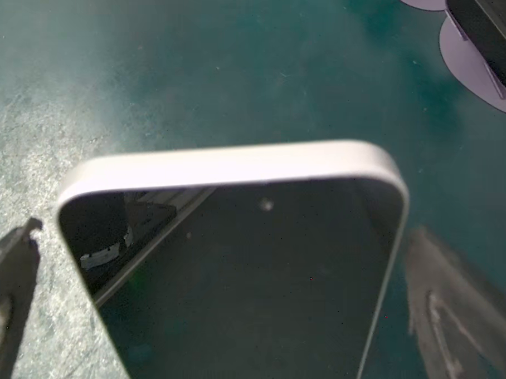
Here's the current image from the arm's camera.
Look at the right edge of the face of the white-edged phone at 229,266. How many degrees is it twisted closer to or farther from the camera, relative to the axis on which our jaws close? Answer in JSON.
{"direction": "none", "degrees": 0}

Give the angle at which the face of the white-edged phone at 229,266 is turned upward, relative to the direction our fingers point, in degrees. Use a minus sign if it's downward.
-5

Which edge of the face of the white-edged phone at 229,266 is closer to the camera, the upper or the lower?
upper

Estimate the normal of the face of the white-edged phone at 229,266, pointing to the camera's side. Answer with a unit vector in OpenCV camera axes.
(0.07, 0.80, -0.60)

